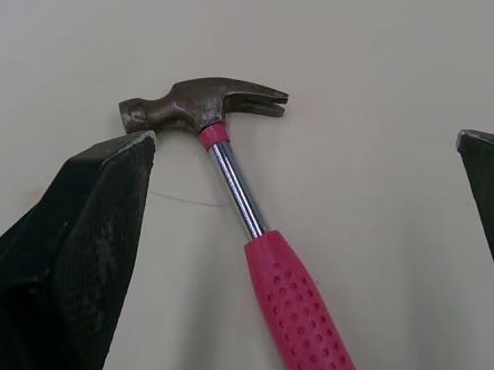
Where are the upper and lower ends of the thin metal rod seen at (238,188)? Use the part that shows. (218,142) and (260,236)
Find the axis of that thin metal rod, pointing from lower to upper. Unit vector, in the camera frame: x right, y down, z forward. (-0.41, -0.87, 0.28)
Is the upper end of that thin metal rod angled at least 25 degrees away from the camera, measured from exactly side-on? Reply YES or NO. NO
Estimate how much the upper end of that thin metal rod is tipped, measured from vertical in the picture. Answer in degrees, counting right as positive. -24
